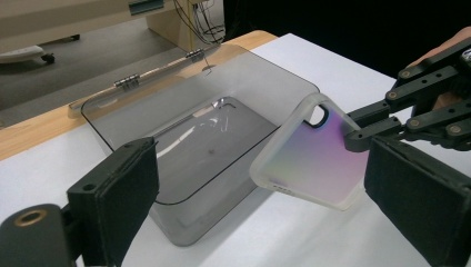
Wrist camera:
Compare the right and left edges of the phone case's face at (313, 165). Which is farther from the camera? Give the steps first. Normal (right, down, forward): x=0.38, y=0.52, z=-0.77
Result: The right edge
